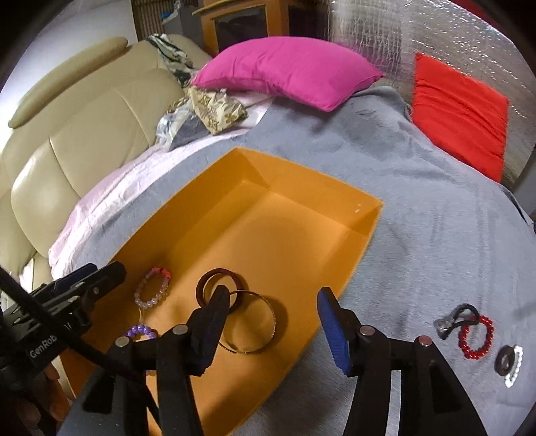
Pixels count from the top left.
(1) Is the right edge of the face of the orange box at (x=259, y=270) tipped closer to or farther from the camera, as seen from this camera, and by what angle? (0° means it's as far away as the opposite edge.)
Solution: 8 deg closer to the camera
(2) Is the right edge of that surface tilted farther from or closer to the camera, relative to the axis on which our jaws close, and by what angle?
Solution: 5 deg closer to the camera
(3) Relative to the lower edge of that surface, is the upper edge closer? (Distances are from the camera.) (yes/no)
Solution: no
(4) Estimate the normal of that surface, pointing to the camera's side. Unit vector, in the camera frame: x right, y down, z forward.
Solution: [-0.09, -0.64, -0.77]
